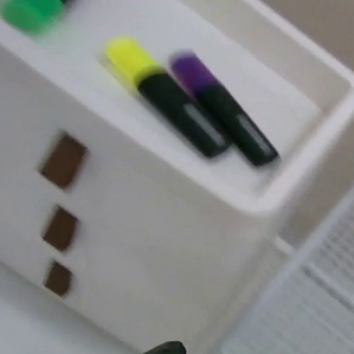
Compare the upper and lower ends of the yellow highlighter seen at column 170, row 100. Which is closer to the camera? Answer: lower
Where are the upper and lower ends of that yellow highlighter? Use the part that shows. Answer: column 110, row 40 and column 222, row 152
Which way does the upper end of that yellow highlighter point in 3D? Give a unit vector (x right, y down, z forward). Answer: [-0.64, -0.67, 0.37]
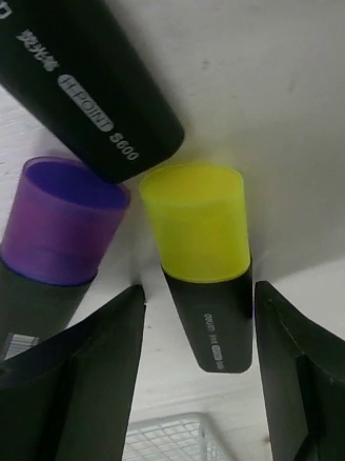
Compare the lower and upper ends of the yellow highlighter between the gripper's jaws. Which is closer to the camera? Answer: upper
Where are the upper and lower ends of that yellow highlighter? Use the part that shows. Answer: column 187, row 162 and column 226, row 374
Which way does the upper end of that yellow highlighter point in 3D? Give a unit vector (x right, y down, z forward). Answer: [-0.18, -0.72, -0.67]
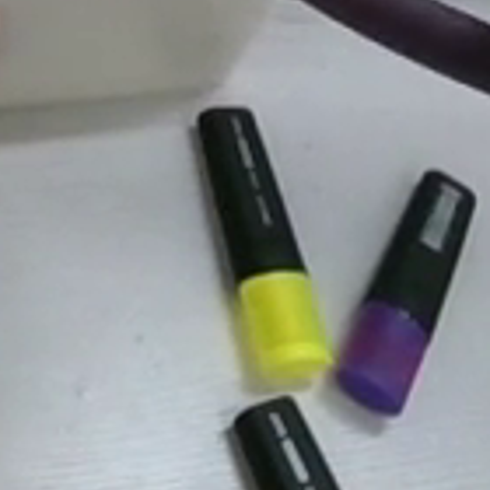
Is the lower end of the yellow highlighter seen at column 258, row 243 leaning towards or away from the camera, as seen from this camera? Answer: towards
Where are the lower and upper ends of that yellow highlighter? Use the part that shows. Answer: column 296, row 388 and column 222, row 106
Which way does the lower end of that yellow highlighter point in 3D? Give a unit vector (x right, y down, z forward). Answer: [0.23, 0.88, -0.42]
